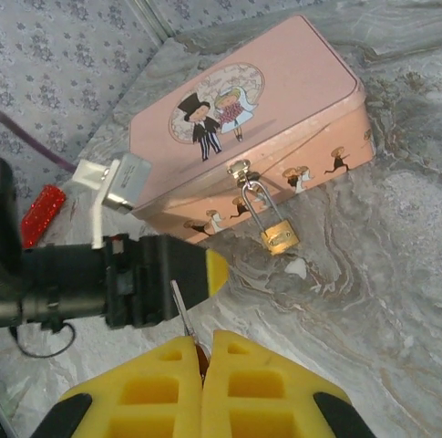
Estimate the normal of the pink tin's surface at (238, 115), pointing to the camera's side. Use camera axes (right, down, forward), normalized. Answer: x=-0.47, y=-0.52, z=-0.72
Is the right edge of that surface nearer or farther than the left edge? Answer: nearer
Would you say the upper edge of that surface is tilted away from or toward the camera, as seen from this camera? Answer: away
